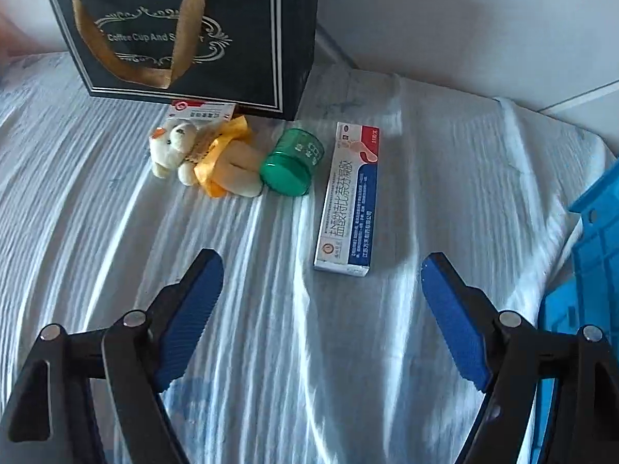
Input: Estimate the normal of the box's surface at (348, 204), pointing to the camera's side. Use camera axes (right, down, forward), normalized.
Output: x=0.03, y=-0.38, z=-0.92
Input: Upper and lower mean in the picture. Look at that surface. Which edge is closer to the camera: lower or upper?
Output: Lower.
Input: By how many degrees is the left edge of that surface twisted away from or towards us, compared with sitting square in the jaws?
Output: Towards by 3 degrees.
